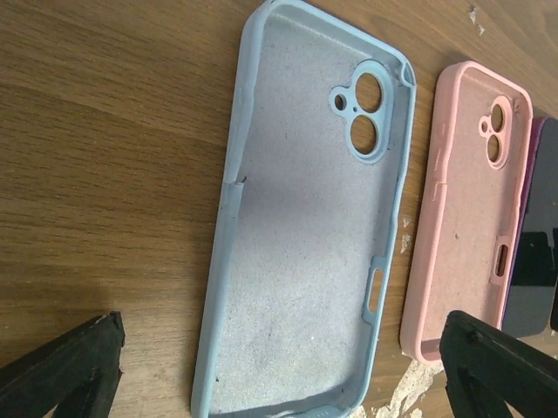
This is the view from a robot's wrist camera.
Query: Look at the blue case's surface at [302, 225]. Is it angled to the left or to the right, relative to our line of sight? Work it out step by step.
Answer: Normal (right, down, forward): [0.52, 0.09, -0.85]
Result: Right.
